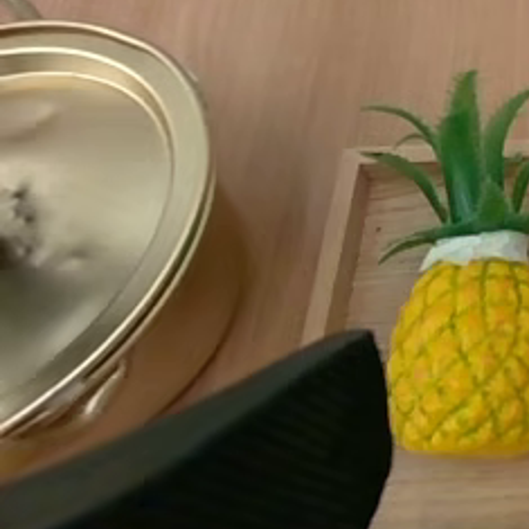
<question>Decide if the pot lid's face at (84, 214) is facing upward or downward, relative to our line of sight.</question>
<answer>up</answer>
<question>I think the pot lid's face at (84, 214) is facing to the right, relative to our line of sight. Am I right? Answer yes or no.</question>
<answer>no</answer>
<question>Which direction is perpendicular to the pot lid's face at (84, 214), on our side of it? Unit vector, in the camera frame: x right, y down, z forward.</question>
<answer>[-0.38, -0.47, -0.79]</answer>
